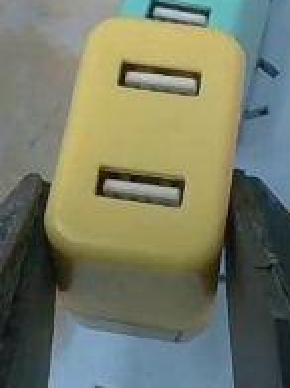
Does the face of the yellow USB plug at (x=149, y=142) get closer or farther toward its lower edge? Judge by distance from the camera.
Closer

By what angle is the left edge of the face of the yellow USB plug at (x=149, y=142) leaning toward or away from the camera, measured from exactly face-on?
0 degrees

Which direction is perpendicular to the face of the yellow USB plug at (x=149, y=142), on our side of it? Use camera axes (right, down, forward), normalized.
(0.00, -0.32, -0.95)

